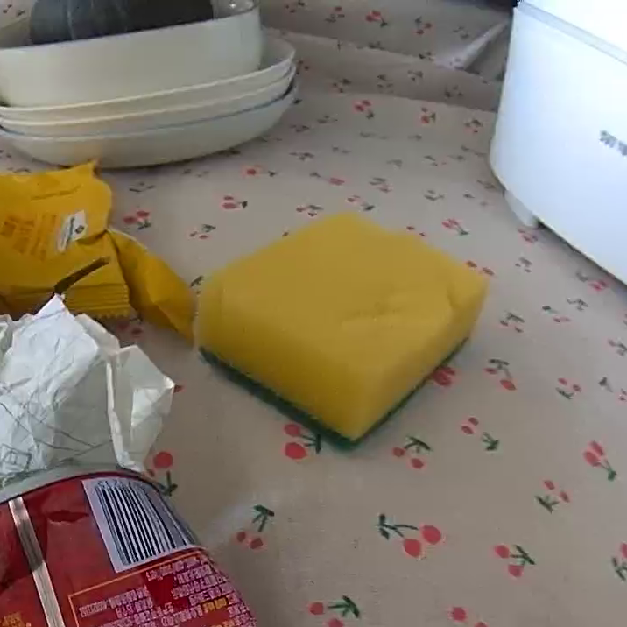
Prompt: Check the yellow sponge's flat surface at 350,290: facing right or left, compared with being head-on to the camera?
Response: Right

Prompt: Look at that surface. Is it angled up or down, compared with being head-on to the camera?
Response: Up

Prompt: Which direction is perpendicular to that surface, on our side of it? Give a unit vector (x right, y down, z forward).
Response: x=0.18, y=-0.80, z=-0.58

